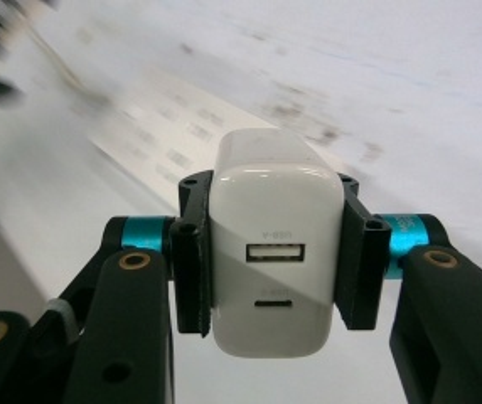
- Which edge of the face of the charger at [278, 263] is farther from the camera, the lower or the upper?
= The lower edge
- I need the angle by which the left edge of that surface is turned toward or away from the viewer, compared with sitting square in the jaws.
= 0 degrees
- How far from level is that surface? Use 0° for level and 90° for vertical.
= 45 degrees
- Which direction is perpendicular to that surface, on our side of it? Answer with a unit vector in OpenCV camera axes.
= x=0.04, y=0.28, z=-0.96
